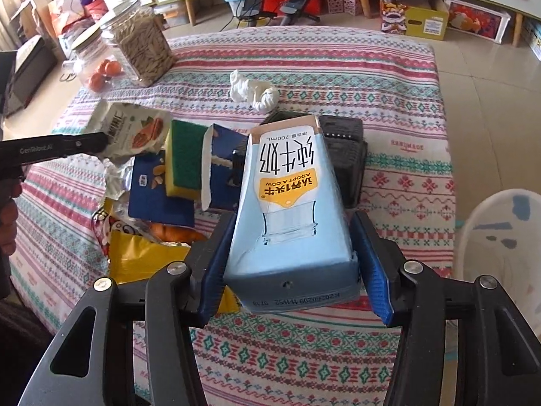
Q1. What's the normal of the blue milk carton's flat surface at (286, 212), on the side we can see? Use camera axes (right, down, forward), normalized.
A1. [-0.24, -0.68, -0.70]

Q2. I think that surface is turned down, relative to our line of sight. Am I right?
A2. No.

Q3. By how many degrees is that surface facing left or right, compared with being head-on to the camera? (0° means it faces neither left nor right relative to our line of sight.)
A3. 15° left.

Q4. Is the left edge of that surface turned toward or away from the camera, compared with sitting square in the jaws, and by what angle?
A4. 10° away.

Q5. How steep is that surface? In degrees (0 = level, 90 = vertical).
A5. 21°.

